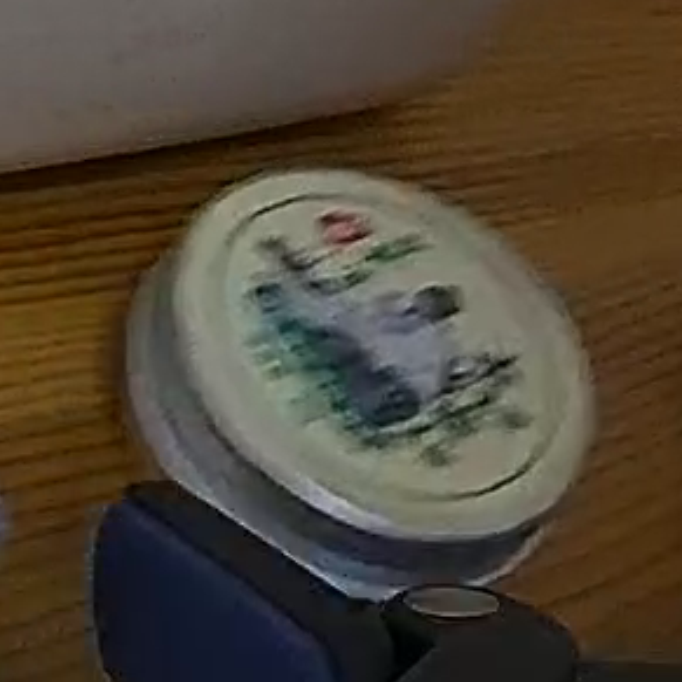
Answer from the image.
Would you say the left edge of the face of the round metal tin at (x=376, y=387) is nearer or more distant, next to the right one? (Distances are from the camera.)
nearer
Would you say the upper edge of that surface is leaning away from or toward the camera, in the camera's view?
away
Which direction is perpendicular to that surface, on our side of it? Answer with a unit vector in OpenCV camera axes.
[0.43, -0.60, -0.68]
